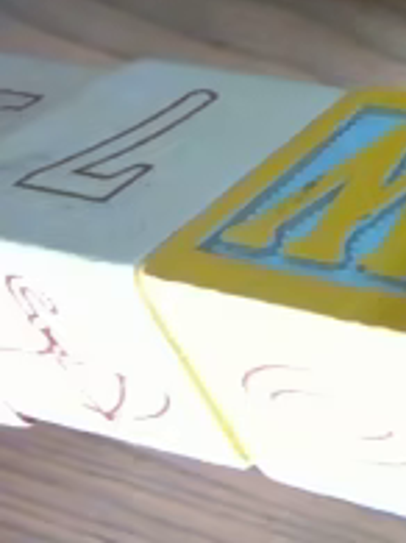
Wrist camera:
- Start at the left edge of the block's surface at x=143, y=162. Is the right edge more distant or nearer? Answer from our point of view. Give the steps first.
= Normal (right, down, forward): (-0.41, -0.70, -0.58)
Result: Nearer
